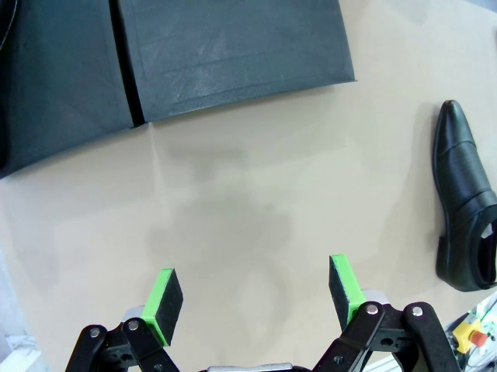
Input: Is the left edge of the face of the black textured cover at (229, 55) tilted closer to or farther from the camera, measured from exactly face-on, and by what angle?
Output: Closer by 6°.
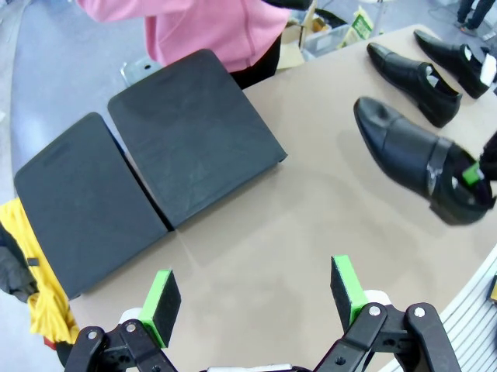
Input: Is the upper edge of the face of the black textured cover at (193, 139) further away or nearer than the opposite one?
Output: Further away.
